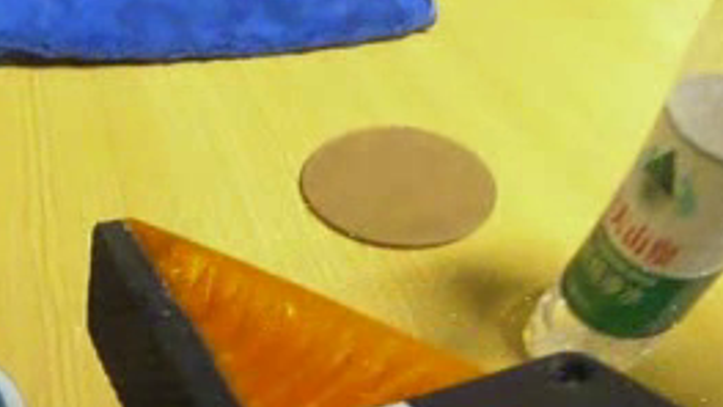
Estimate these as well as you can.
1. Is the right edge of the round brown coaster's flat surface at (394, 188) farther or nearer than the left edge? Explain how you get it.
Normal (right, down, forward): (0.21, -0.70, -0.68)
Result: Farther
